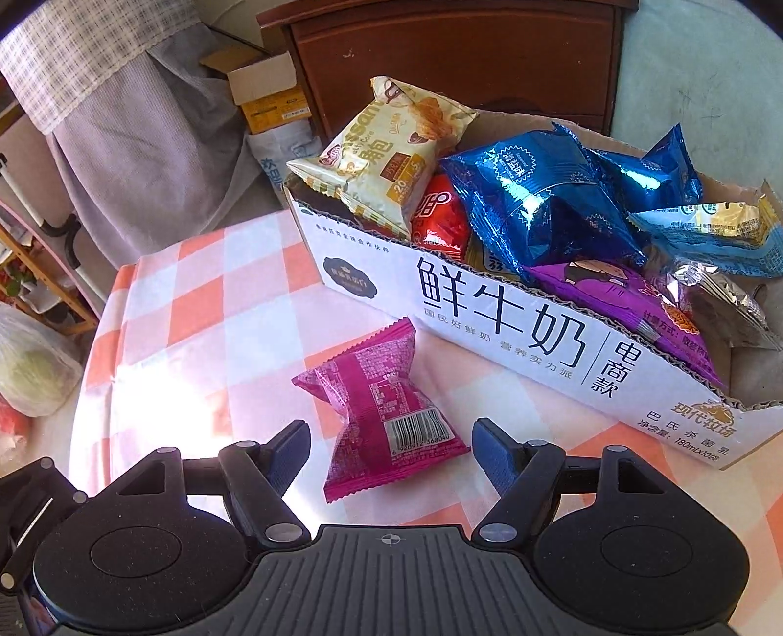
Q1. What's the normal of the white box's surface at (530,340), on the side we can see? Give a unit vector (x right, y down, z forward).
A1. (-0.56, 0.72, -0.41)

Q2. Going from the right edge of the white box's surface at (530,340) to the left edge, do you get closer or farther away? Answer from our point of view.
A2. farther away

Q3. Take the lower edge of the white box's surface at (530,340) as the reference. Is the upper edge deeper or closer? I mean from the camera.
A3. closer

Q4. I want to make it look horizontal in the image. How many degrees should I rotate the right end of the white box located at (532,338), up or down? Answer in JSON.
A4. {"turn": "up", "degrees": 26}

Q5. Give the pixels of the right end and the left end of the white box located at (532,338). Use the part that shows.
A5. (766,466) and (279,229)

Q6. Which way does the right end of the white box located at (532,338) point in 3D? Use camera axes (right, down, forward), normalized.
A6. (0.82, 0.40, -0.42)

